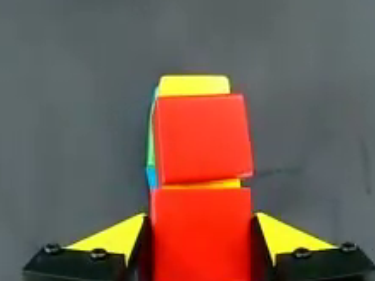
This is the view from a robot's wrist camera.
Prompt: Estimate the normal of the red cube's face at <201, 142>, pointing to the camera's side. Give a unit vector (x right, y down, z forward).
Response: (0.09, -0.20, -0.97)

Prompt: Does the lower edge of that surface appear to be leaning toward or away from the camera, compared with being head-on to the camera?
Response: toward

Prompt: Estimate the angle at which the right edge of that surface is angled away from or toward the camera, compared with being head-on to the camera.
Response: 8 deg away

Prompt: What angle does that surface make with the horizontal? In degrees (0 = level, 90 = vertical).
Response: 3 deg

